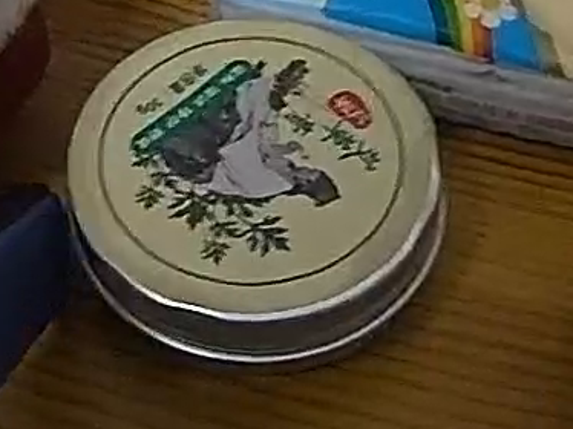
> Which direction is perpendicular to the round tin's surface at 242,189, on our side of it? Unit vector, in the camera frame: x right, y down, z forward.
x=-0.01, y=-0.50, z=-0.87
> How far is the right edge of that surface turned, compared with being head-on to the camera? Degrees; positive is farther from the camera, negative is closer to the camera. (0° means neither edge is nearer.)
-3
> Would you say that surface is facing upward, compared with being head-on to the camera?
yep
